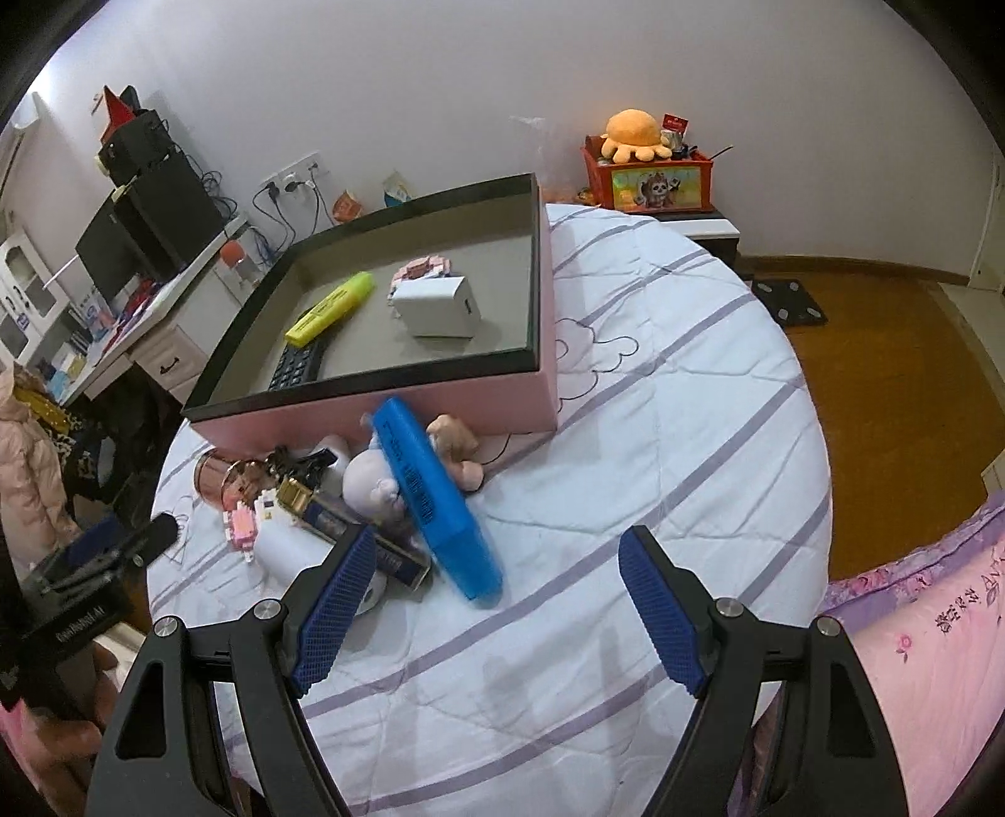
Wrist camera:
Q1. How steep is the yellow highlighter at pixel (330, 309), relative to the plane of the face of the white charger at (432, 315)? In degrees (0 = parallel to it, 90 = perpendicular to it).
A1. 77 degrees

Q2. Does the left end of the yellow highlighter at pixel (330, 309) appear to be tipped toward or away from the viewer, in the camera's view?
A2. toward

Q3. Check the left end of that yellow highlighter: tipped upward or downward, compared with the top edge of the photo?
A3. down

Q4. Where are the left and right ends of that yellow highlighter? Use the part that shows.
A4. (289, 344) and (372, 277)

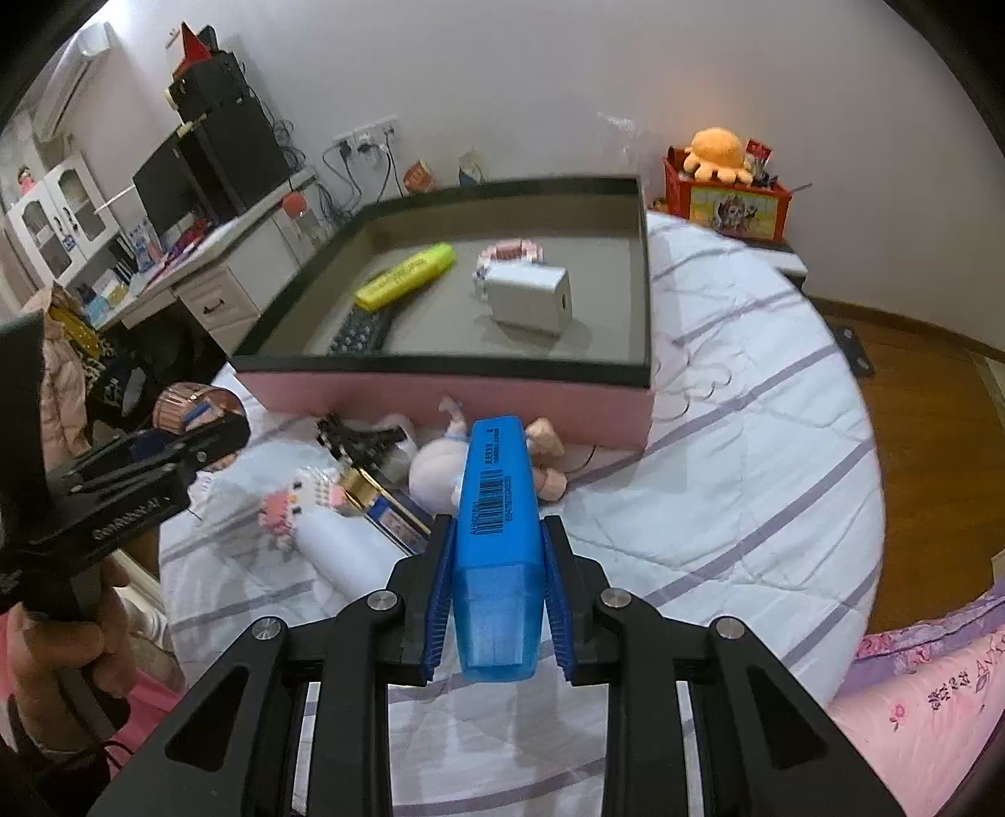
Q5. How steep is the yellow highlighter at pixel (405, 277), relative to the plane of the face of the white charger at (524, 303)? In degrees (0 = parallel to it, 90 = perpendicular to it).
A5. 78 degrees

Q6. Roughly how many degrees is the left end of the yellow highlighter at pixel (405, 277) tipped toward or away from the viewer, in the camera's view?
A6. toward by 33 degrees

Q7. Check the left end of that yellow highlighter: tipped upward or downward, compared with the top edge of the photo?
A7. down

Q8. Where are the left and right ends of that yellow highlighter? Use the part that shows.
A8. (357, 306) and (454, 250)

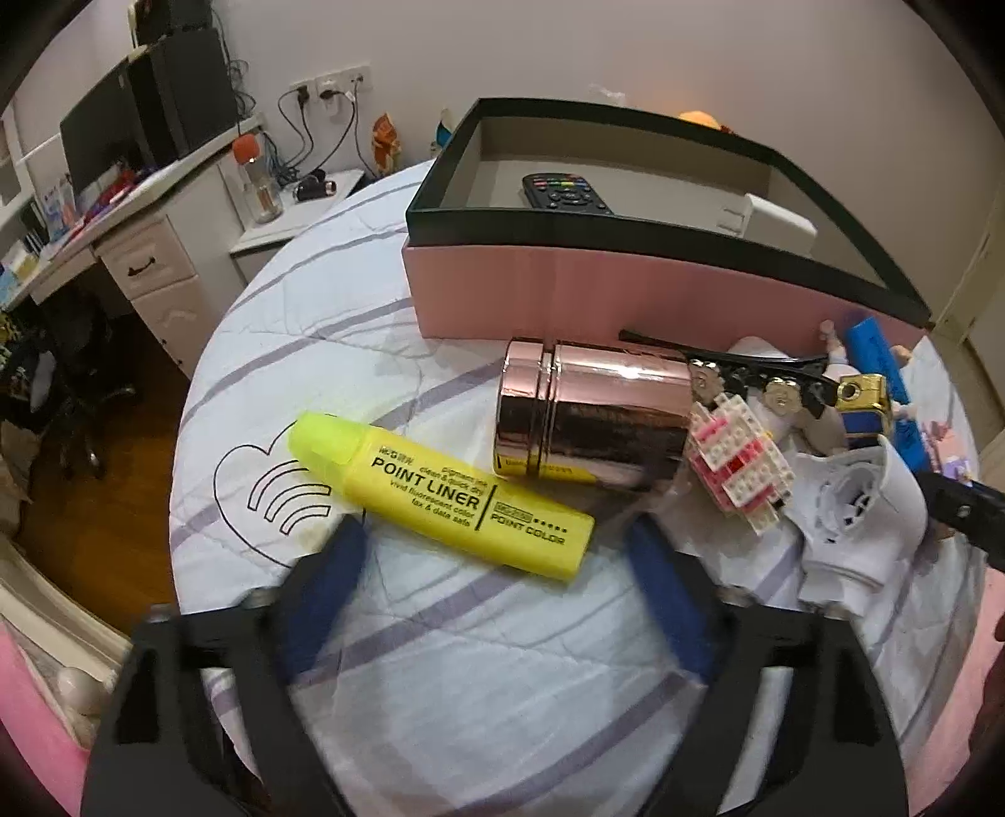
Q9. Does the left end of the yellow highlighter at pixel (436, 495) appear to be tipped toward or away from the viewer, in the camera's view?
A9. away

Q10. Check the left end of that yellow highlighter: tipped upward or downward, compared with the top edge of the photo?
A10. up

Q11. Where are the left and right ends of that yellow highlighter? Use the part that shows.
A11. (292, 428) and (584, 553)

